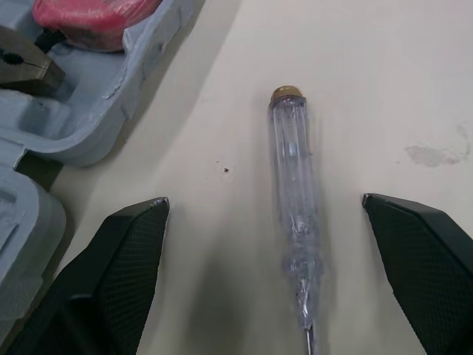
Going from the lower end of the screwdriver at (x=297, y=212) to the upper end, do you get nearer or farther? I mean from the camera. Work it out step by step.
Ends: upper (x=284, y=86); lower (x=312, y=354)
Axis, lower to upper (right, down, forward): (-0.04, -0.95, 0.32)
Result: farther

